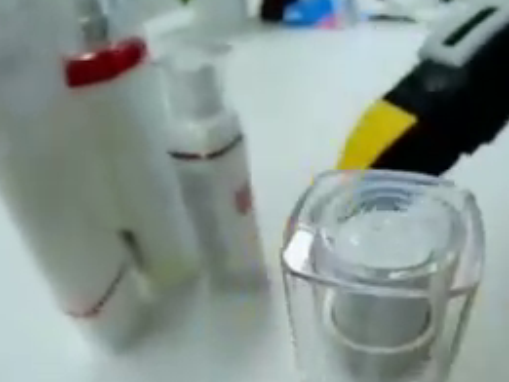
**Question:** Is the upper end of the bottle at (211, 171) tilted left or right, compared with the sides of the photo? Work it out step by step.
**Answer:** Ends: upper (187, 51); lower (242, 290)
Result: left

